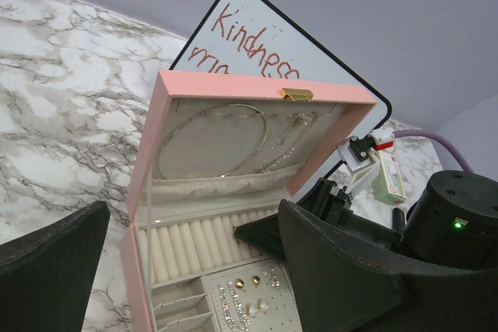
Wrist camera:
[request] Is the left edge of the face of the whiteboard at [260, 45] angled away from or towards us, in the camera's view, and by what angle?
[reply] Away from us by 4 degrees.
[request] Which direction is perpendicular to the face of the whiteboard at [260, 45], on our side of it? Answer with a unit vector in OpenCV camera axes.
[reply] [-0.11, 0.24, -0.96]
